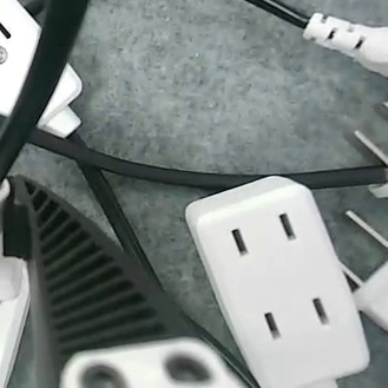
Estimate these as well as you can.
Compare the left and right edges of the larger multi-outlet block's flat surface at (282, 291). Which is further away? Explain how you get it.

Normal (right, down, forward): (0.14, 0.15, -0.98)
Result: Right.

